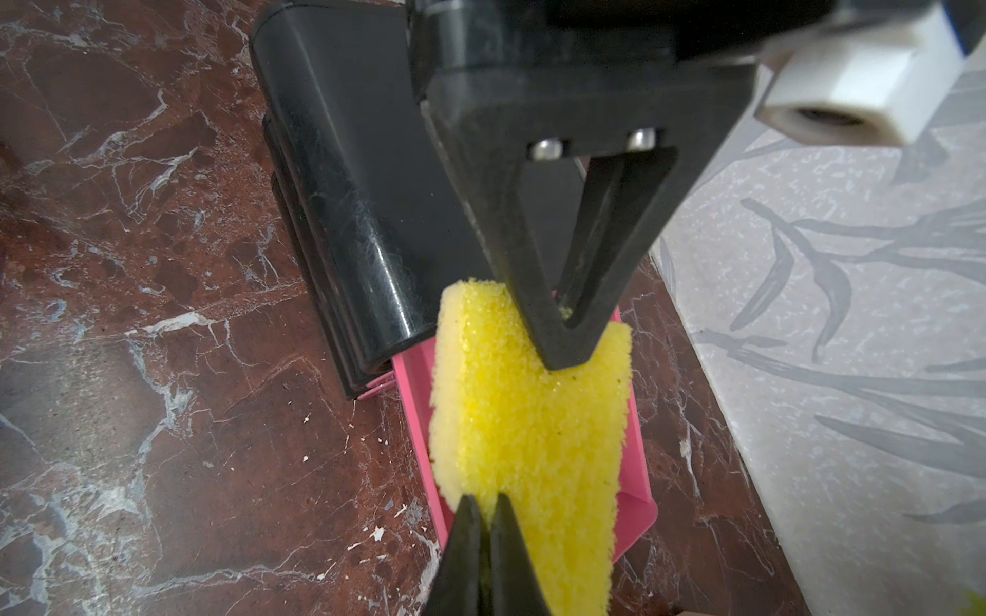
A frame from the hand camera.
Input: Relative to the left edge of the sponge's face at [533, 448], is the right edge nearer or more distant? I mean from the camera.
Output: more distant
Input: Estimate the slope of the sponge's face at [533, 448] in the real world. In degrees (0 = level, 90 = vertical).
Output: 12 degrees
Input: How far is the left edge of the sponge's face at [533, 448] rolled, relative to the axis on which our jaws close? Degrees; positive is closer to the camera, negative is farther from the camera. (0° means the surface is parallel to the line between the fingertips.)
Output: 31
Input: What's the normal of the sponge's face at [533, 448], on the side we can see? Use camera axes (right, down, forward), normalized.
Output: x=0.55, y=-0.16, z=-0.82
